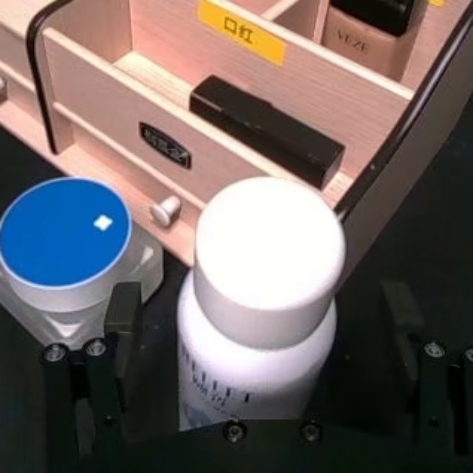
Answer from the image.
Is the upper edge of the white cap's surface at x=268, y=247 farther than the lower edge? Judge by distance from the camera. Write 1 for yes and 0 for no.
1

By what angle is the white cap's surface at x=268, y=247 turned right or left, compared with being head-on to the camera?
5 degrees right

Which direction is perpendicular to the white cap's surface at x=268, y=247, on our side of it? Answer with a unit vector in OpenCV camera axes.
x=0.04, y=-0.50, z=-0.87

